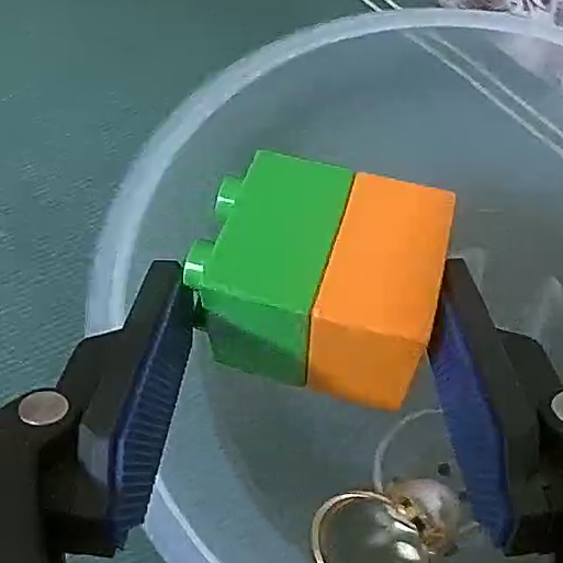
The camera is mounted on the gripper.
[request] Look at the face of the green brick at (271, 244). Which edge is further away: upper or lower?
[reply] Upper.
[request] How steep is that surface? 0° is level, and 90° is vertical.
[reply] 5°.
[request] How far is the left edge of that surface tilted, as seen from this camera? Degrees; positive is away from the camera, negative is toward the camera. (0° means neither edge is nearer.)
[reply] 2
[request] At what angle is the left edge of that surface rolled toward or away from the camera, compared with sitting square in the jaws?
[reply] 0°.
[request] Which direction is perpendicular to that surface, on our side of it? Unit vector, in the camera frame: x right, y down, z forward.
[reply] (-0.02, -0.47, -0.88)
